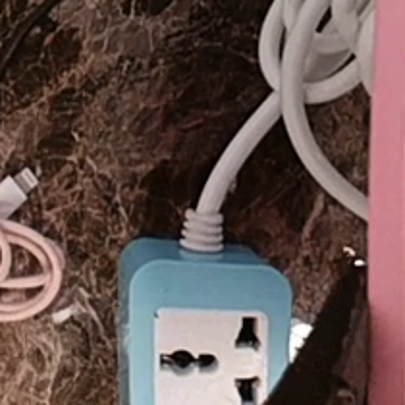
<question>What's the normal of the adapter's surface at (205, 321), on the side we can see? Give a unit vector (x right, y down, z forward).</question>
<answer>[0.19, 0.13, -0.97]</answer>
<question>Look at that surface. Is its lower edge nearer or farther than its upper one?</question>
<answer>Farther</answer>
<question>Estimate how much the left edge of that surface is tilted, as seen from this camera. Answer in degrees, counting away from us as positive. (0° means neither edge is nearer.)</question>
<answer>-12</answer>
